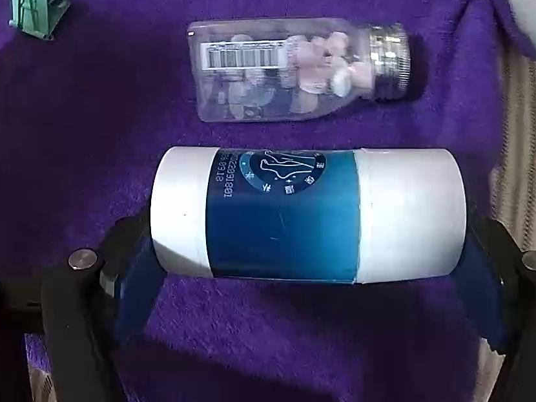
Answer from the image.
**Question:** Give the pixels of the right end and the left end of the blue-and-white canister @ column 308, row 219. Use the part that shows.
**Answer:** column 466, row 209 and column 150, row 213

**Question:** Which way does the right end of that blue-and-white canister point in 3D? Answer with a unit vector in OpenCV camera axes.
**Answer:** [1.00, 0.00, -0.08]

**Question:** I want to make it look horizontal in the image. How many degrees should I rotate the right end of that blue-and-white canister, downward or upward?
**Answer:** Turn it downward by 1°.

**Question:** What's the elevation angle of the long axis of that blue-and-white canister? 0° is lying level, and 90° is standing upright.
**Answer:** 3°.

